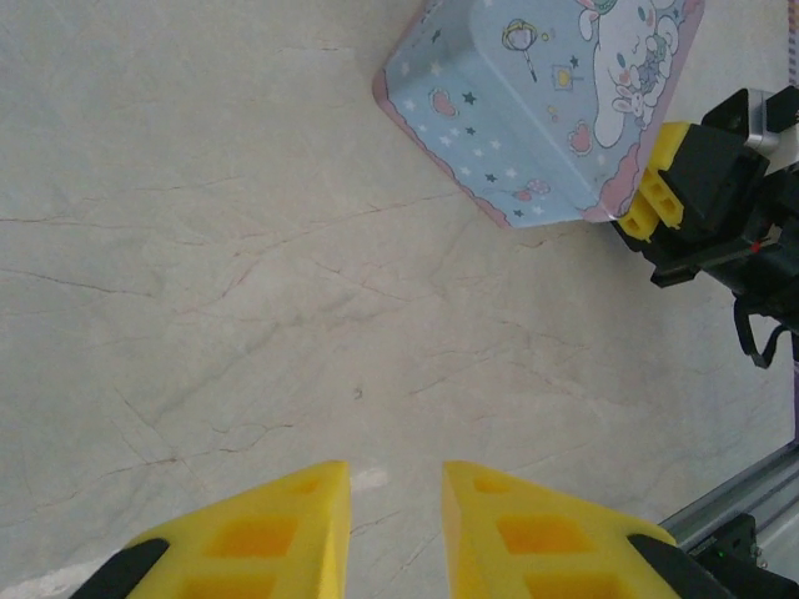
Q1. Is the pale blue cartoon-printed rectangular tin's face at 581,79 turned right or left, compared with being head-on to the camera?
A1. Right.

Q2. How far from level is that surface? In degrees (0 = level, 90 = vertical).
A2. 1 degree.

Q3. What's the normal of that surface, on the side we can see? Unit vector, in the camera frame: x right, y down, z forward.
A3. [0.57, 0.02, -0.82]

